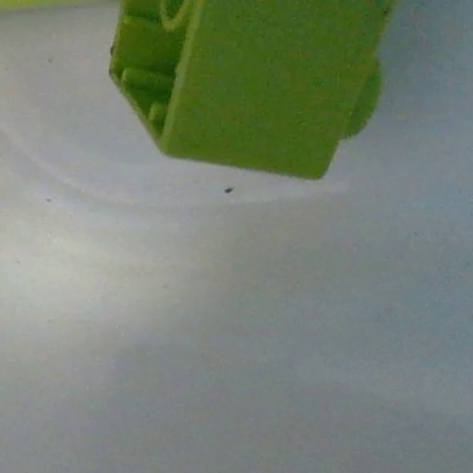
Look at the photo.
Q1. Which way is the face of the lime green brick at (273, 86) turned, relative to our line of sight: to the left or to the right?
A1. to the right

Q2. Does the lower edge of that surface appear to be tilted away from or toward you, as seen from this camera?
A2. away from me

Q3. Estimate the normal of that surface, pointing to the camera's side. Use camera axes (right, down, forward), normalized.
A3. x=0.27, y=0.43, z=-0.86

